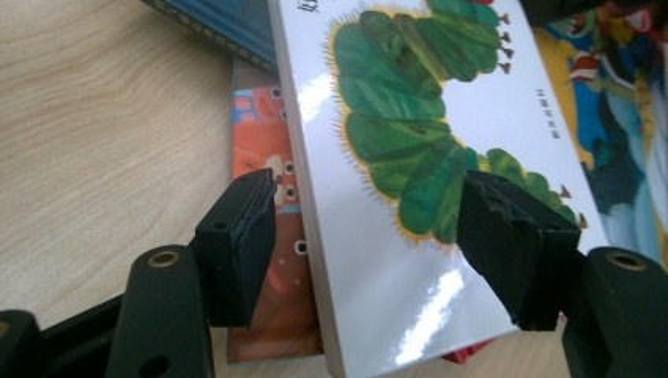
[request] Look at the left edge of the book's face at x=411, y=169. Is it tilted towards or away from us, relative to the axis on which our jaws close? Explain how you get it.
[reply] Normal (right, down, forward): x=0.31, y=-0.27, z=-0.91
Line between the fingertips: x=1.00, y=0.00, z=0.00
Result: towards us
